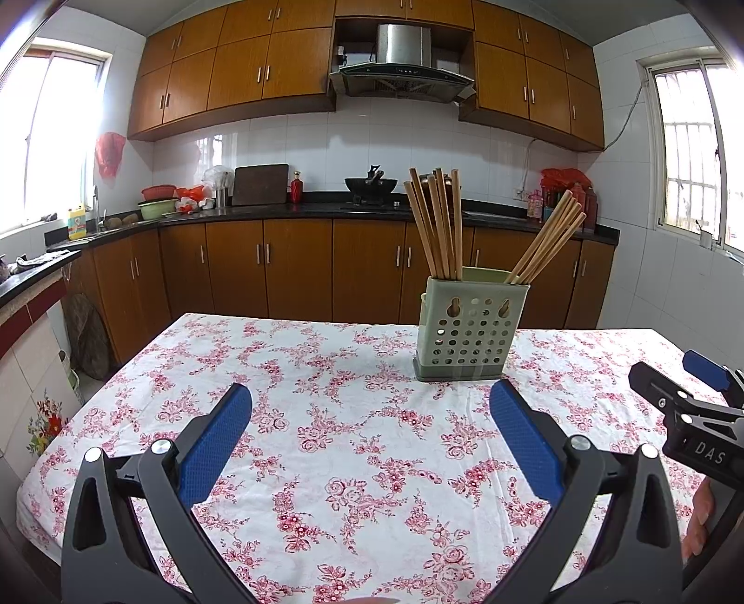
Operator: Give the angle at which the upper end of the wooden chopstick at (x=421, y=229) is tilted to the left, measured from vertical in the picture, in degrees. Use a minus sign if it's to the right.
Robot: 16
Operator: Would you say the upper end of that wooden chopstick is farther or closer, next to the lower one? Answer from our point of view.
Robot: closer
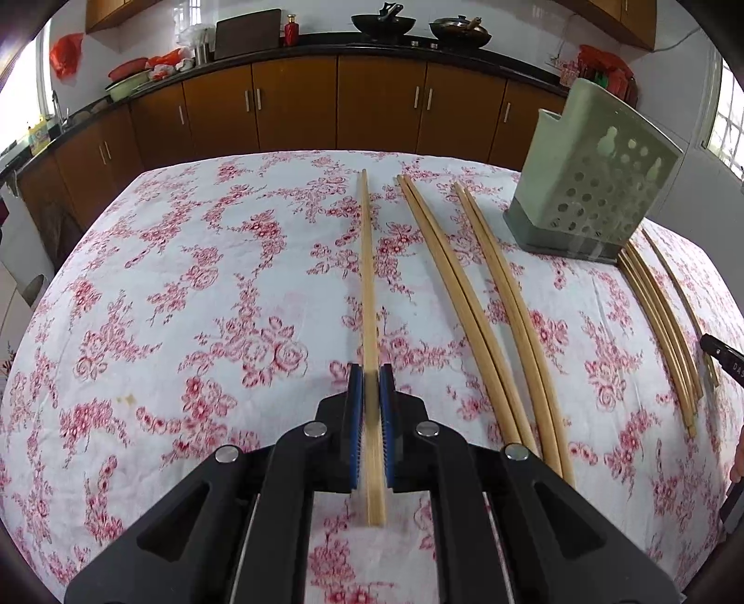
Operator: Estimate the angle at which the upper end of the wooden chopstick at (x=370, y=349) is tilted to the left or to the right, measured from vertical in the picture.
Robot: 2° left
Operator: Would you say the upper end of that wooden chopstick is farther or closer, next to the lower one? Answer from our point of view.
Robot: farther
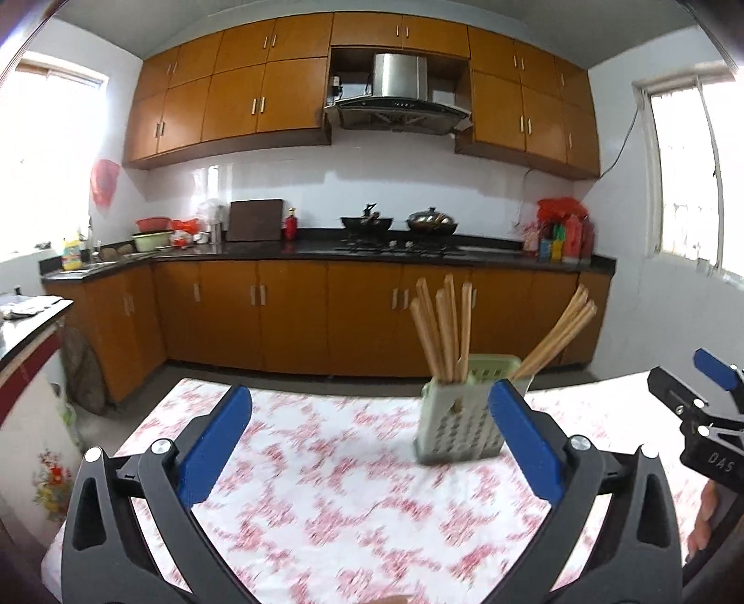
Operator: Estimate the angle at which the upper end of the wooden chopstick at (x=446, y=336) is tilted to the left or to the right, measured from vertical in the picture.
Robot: 6° left
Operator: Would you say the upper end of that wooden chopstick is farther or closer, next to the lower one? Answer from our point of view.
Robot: closer
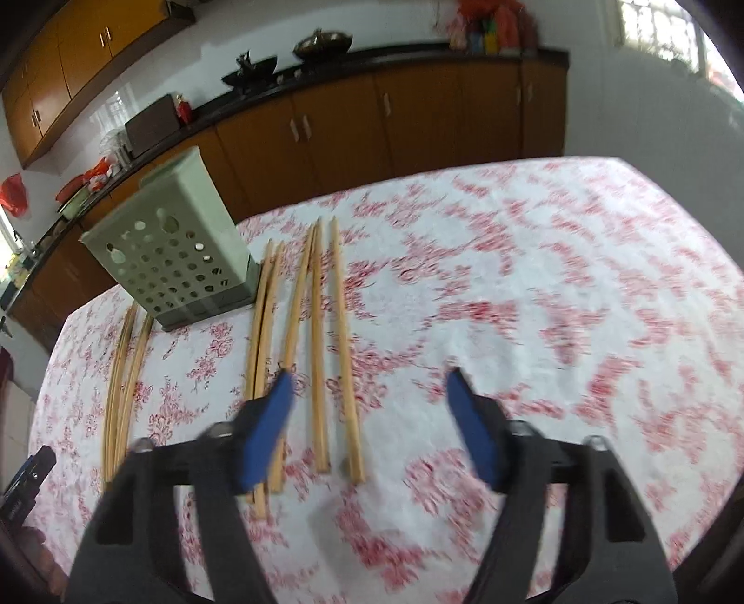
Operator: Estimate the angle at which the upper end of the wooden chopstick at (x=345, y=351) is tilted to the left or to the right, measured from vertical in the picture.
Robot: 5° left
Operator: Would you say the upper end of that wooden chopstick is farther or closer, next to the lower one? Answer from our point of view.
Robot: farther
